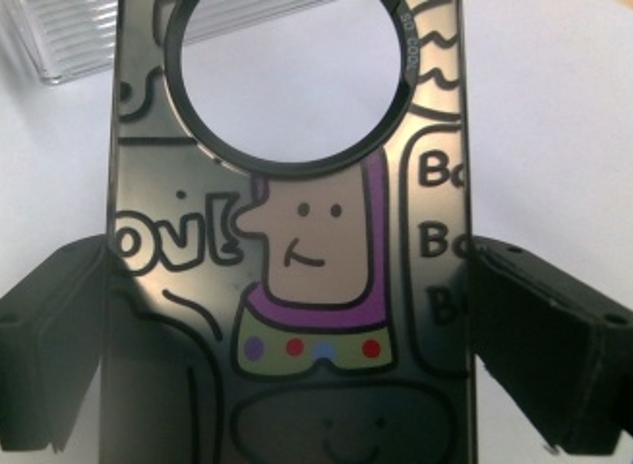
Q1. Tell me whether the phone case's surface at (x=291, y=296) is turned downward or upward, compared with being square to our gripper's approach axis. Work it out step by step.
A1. Normal (right, down, forward): [0.12, -0.07, -0.99]
Fingers: [-0.16, -0.31, 0.94]
Result: upward

